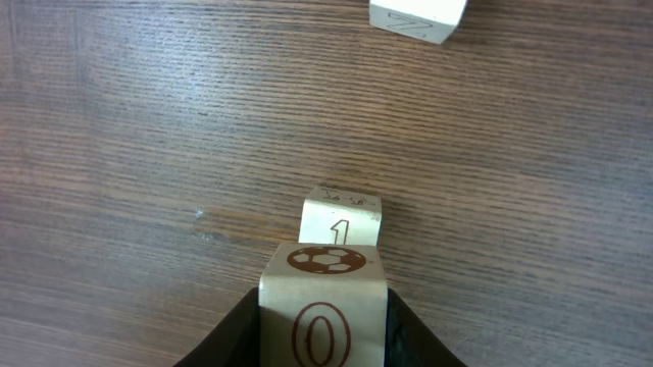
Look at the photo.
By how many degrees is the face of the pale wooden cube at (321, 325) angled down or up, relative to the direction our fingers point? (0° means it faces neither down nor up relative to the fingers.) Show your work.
Normal (right, down, forward): (-0.02, 0.03, -1.00)
Fingers: (0.00, -0.42, 0.91)
Result: up by 23 degrees
